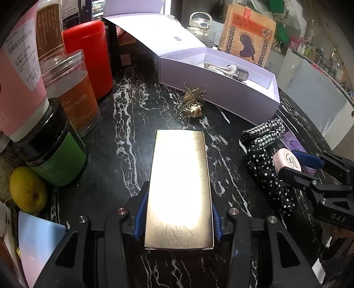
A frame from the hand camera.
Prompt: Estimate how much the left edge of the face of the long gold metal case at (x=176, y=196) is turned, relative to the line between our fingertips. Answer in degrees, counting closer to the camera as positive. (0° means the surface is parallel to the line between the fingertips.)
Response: -1

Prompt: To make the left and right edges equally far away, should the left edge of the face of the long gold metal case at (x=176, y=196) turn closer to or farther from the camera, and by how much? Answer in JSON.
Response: {"turn": "closer", "degrees": 1}

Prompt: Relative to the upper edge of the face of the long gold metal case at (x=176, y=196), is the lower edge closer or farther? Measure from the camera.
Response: closer

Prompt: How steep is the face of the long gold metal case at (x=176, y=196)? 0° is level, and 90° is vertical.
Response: 5 deg

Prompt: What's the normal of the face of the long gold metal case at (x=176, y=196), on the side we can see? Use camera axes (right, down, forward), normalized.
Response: [-0.01, -0.60, -0.80]

